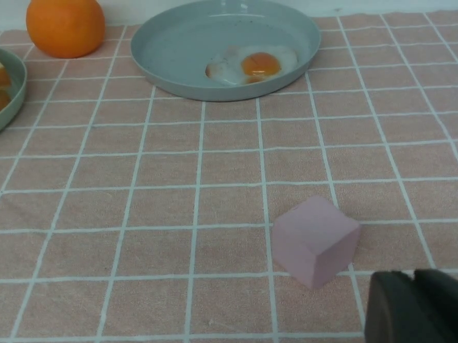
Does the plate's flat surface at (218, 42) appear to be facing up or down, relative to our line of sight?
up
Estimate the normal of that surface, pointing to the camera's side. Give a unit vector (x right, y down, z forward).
(-0.06, -0.75, -0.66)
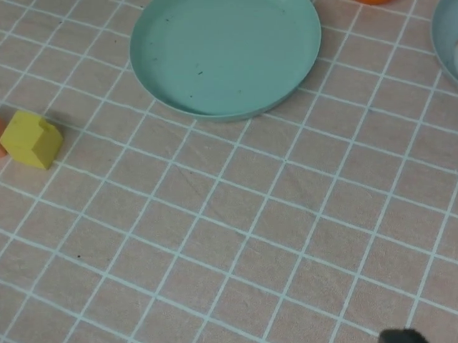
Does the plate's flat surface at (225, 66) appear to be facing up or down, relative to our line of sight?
up
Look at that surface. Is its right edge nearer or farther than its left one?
nearer
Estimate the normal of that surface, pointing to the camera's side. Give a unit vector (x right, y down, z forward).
(-0.11, -0.53, -0.84)
